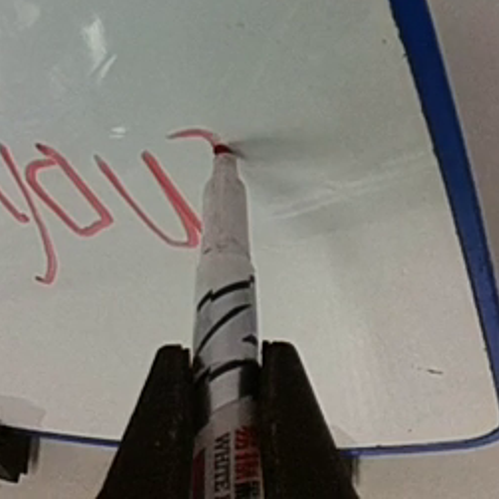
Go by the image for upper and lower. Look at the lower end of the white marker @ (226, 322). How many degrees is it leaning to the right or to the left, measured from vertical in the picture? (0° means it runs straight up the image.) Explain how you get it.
Ends: lower (228, 498); upper (225, 146)
Result: 1° right
